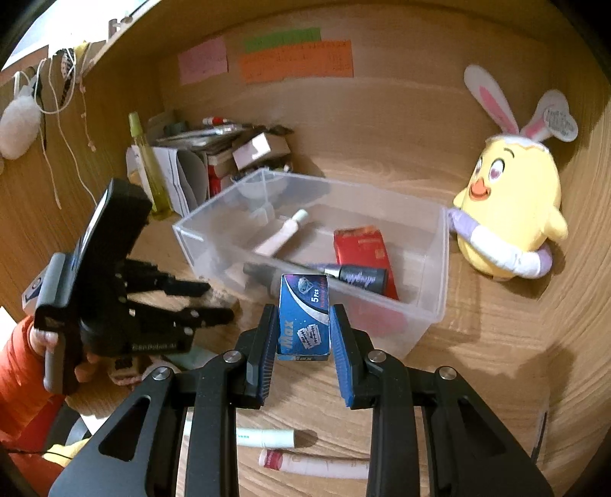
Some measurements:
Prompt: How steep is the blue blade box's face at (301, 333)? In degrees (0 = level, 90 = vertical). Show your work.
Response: Normal (right, down, forward): (0.01, -0.51, -0.86)
Up: (-0.06, -0.77, -0.63)
Result: 20 degrees

